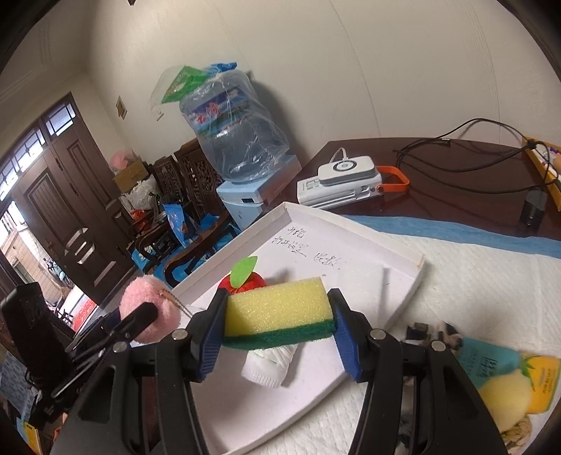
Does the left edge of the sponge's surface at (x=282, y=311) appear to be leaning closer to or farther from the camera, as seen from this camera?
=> Farther from the camera.
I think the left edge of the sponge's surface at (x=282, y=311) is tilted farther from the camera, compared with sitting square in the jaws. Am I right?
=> Yep.
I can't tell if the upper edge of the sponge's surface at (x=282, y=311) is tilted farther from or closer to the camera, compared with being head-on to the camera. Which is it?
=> Farther from the camera.
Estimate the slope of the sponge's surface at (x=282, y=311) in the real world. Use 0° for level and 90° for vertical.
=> 12°.
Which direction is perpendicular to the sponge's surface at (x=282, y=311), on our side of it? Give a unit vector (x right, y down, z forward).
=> (-0.16, -0.82, -0.54)
